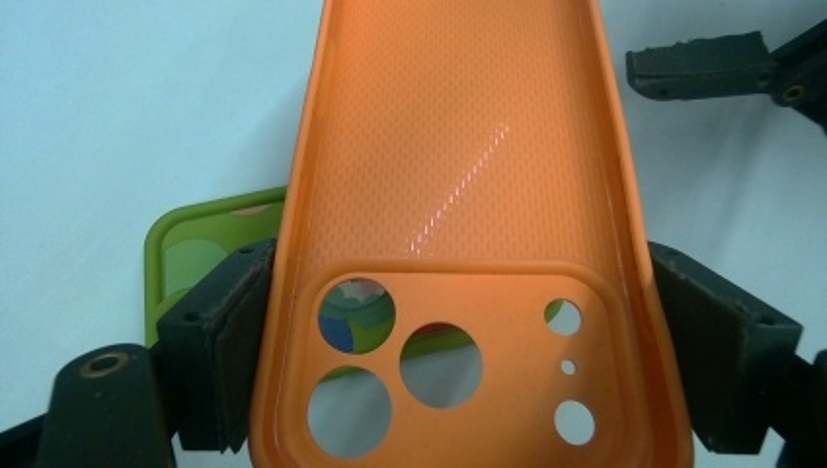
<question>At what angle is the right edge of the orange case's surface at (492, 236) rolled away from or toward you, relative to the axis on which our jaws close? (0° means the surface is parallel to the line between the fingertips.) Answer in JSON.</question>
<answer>{"direction": "toward", "degrees": 2}</answer>
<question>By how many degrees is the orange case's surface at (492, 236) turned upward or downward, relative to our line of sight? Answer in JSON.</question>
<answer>{"direction": "up", "degrees": 24}</answer>
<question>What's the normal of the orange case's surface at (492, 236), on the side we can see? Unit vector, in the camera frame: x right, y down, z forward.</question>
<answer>[-0.04, -0.41, -0.91]</answer>
